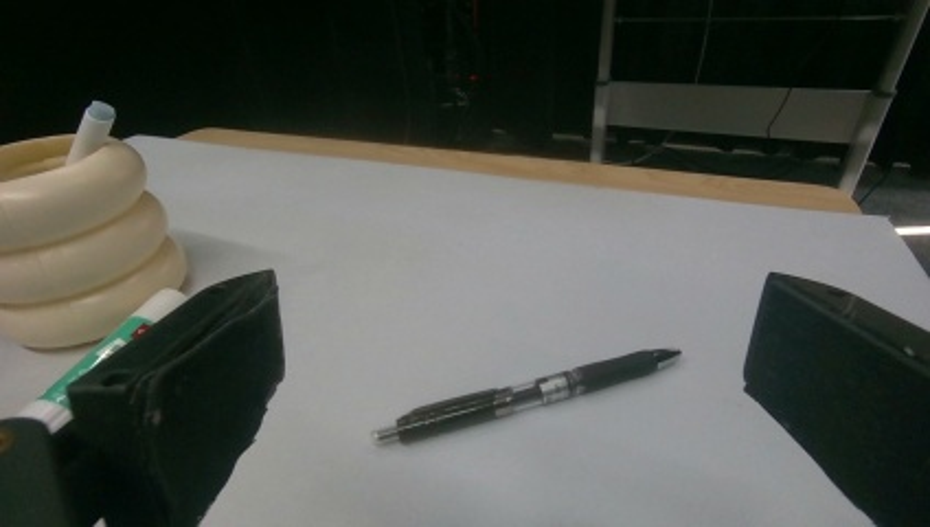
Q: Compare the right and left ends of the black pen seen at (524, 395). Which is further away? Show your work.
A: Ends: right (679, 352); left (373, 436)
Axis, left to right (right, down, forward): x=0.96, y=-0.21, z=0.18
Result: right
